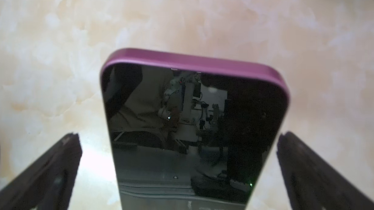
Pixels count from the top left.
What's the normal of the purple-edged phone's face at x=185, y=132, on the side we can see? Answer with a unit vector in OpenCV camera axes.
[-0.09, 0.71, -0.70]
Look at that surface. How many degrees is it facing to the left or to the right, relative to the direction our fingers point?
8 deg left
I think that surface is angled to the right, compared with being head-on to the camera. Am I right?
no
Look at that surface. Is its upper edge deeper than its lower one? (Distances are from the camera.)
no
